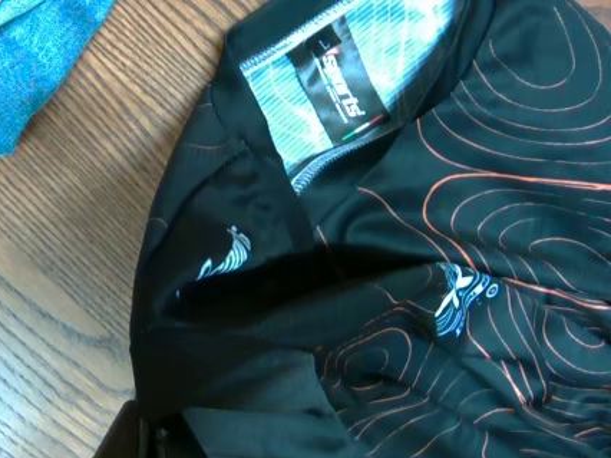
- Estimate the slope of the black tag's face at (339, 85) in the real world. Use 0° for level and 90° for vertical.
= 2°.
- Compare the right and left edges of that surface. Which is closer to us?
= The left edge.
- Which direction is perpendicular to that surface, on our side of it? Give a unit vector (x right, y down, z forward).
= x=0.33, y=0.09, z=-0.94
